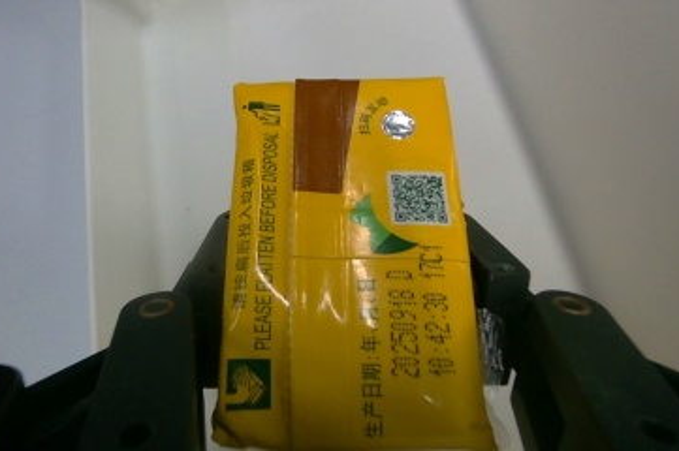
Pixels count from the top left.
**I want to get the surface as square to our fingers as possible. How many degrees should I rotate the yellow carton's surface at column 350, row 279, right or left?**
Turn it right by 4°

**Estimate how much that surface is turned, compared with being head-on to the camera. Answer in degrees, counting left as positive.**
-2

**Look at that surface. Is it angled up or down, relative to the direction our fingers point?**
Up

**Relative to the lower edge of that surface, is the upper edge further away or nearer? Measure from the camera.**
Further away

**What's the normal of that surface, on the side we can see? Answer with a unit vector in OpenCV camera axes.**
[0.00, -0.32, -0.95]

